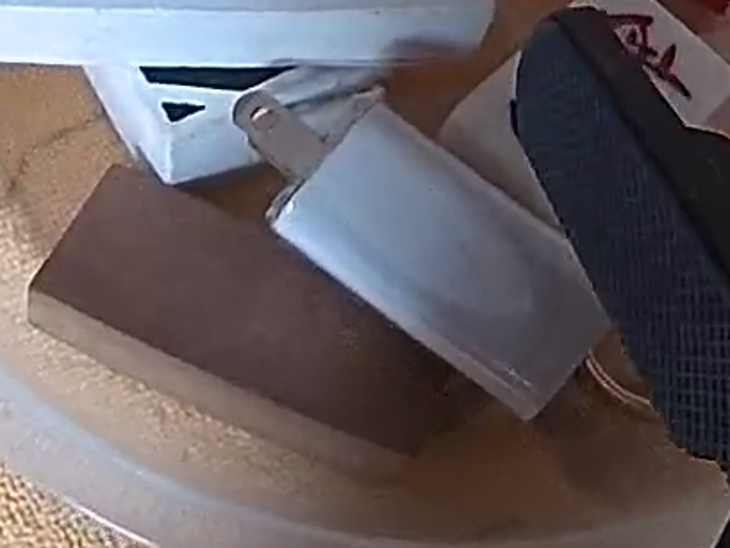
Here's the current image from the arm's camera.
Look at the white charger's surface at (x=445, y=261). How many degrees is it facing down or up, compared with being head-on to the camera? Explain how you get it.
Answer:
Normal (right, down, forward): x=-0.04, y=-0.06, z=-1.00
Result: up by 4°
